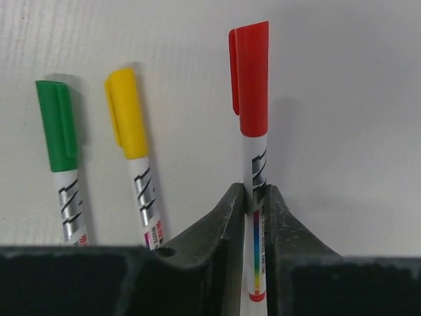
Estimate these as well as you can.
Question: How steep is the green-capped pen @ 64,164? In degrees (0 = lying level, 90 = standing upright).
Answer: 3 degrees

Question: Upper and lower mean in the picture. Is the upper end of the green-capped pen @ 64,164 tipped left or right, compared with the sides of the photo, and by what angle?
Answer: left by 8 degrees

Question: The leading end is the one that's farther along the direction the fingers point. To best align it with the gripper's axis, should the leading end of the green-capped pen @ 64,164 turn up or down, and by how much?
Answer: turn it down by 48 degrees

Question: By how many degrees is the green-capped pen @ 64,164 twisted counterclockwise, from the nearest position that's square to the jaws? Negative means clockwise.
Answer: 5

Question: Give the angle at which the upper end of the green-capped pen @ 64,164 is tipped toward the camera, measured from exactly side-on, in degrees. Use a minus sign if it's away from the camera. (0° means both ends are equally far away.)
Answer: 6

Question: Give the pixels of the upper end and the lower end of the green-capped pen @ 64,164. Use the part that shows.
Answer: 52,80 and 76,247

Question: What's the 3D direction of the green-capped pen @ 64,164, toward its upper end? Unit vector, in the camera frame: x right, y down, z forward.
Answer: x=-0.09, y=-0.99, z=-0.13

